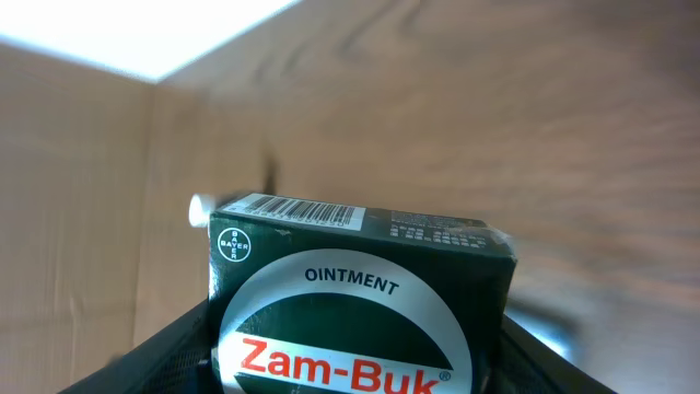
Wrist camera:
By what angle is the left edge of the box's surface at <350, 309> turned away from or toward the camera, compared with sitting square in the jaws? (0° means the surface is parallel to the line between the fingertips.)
6 degrees away

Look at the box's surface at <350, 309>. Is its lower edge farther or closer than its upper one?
Farther

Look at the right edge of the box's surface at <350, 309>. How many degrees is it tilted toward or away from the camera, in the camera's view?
6 degrees toward

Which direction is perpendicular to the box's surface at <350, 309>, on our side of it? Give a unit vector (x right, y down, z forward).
(-0.10, 0.14, -0.98)

